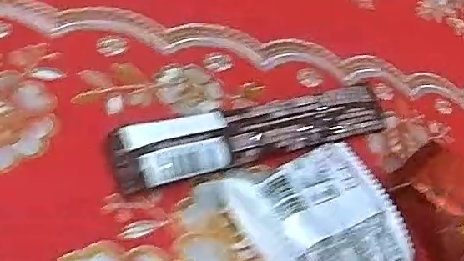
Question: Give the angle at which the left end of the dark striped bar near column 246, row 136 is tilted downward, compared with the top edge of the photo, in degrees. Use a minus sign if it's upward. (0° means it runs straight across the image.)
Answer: 13

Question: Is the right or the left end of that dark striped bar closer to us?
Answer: Left.

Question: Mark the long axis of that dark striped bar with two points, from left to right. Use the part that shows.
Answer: column 108, row 167 and column 382, row 103

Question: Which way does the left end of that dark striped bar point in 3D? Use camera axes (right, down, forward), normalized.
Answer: x=-0.82, y=0.17, z=-0.55

